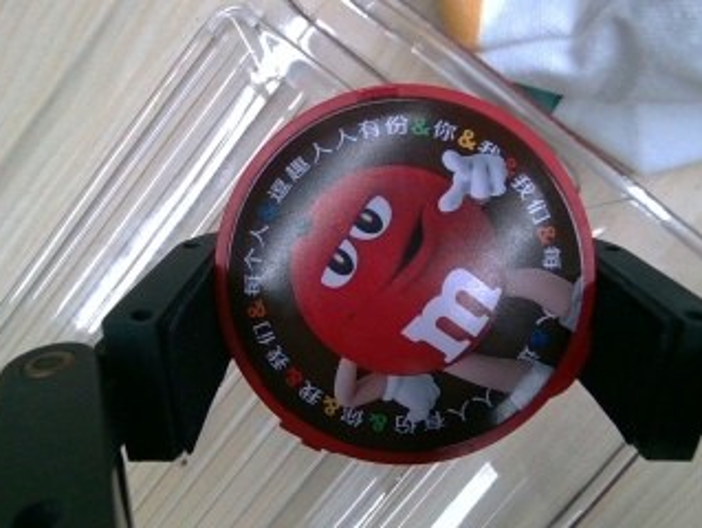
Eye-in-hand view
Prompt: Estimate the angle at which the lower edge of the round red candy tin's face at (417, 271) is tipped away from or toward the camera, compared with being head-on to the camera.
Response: 4° away

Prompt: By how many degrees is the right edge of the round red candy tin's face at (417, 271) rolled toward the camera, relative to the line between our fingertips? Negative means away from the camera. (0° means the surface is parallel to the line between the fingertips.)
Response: 3

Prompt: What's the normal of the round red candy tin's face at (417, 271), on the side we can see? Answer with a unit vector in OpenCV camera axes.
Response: (-0.08, 0.06, -1.00)

